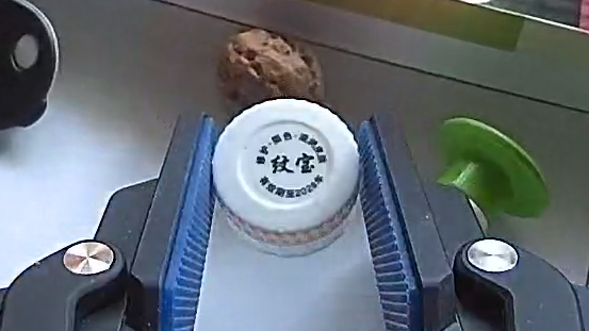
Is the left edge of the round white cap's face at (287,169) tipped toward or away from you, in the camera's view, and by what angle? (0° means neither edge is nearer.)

1° toward

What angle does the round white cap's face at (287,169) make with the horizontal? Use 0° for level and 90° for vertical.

8°

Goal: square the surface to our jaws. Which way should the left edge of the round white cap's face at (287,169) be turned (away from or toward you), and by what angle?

0°

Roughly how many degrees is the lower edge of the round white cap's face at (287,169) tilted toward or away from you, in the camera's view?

18° toward

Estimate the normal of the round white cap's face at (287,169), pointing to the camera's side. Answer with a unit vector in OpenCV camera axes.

(0.03, -0.31, -0.95)

